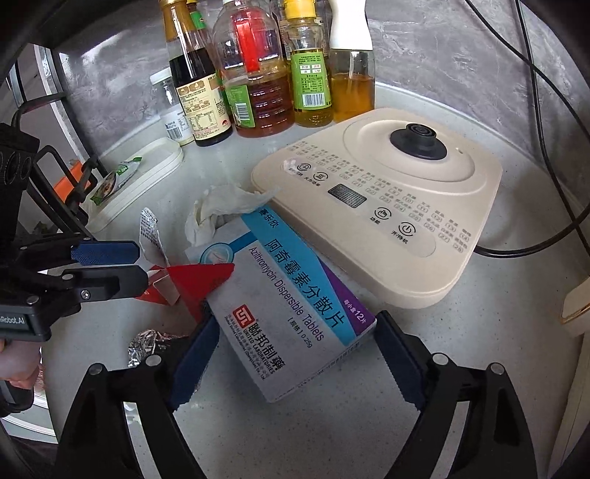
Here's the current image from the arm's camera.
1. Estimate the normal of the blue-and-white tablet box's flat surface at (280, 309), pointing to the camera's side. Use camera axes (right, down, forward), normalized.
x=-0.11, y=-0.58, z=-0.81
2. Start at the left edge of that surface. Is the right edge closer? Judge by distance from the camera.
Yes.
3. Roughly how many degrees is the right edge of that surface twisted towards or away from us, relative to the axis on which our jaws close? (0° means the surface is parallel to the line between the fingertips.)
6 degrees towards us.
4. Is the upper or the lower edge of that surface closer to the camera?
The lower edge.
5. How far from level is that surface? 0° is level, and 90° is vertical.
3 degrees.
